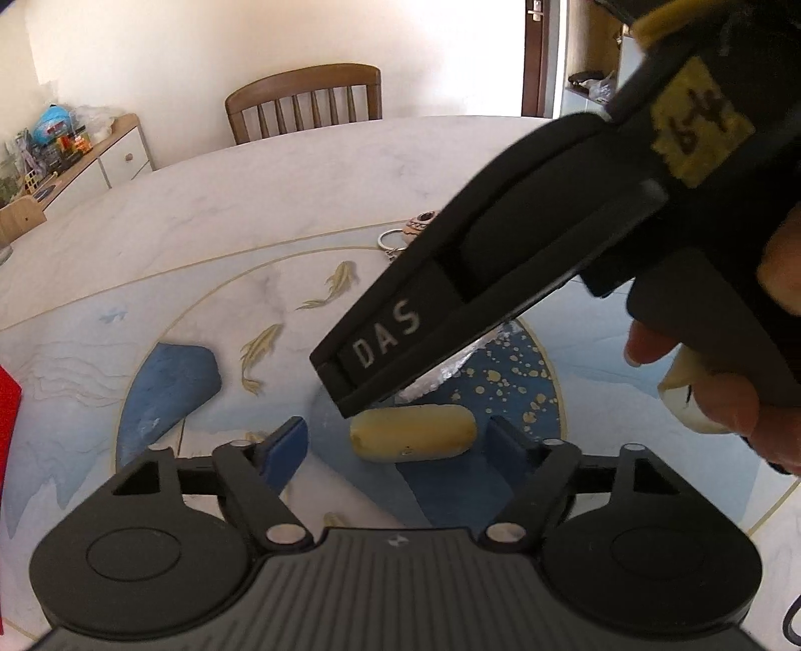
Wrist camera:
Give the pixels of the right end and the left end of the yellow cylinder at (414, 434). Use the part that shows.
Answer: (478, 426) and (349, 439)
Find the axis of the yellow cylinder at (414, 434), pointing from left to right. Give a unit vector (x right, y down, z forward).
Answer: x=1.00, y=-0.10, z=0.00
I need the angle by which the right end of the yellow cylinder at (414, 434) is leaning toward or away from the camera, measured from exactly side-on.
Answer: 1° away
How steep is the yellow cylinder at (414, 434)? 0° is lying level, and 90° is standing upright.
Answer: 1°
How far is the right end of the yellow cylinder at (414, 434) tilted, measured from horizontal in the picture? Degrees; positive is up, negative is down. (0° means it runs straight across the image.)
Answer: 6
